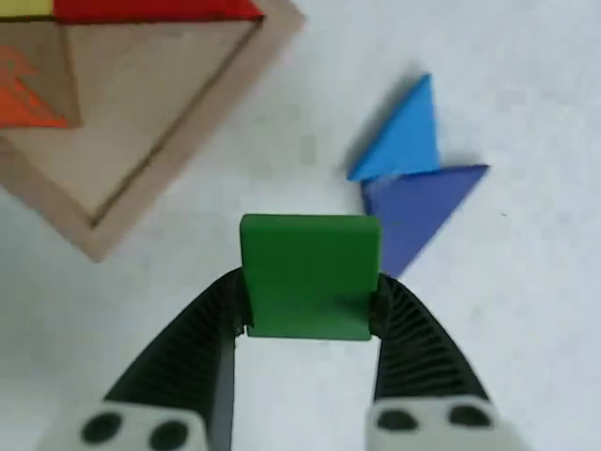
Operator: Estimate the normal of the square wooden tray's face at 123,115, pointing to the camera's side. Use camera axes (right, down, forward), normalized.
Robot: x=0.00, y=0.22, z=-0.97
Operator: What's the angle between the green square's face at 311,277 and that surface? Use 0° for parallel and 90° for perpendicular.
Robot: 12°
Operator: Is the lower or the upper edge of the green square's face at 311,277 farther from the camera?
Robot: The lower edge
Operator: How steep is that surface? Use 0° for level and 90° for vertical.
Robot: 11°
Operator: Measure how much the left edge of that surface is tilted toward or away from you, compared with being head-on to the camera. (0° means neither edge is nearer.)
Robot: Away from me by 1°
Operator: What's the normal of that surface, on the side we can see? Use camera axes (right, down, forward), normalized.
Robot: x=-0.04, y=0.42, z=-0.91
